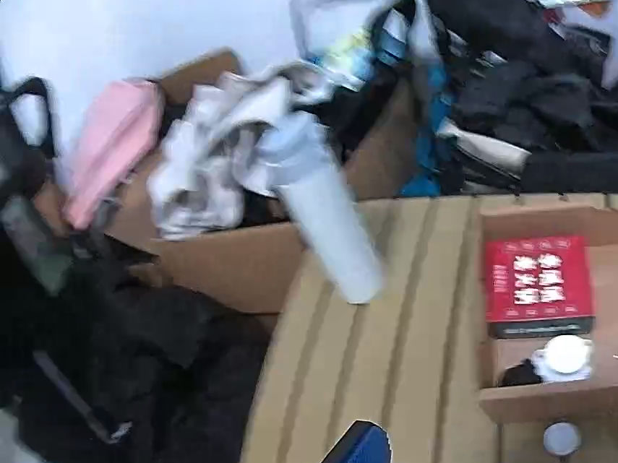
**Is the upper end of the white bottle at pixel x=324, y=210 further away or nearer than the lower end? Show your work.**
Ends: upper x=281, y=120; lower x=373, y=297
Axis, lower to upper (right, down, forward): x=-0.43, y=-0.68, z=-0.59
Result: nearer

